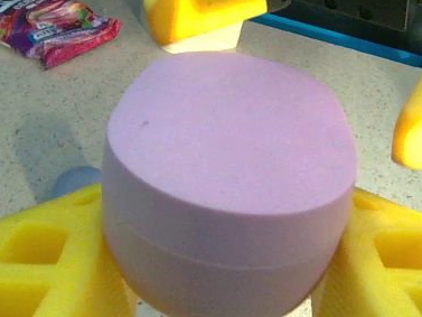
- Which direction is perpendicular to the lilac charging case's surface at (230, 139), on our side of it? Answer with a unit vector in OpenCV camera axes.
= [0.10, -0.73, -0.68]
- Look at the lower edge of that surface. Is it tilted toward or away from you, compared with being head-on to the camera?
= toward me
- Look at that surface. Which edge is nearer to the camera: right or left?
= the left edge
